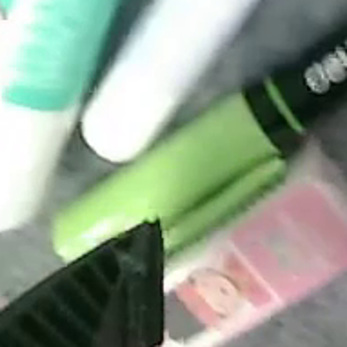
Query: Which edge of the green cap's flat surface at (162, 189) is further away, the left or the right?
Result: the left edge
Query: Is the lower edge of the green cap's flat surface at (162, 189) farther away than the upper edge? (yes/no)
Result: yes
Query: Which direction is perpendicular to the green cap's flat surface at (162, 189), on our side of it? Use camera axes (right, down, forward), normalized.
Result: x=-0.28, y=0.21, z=-0.94
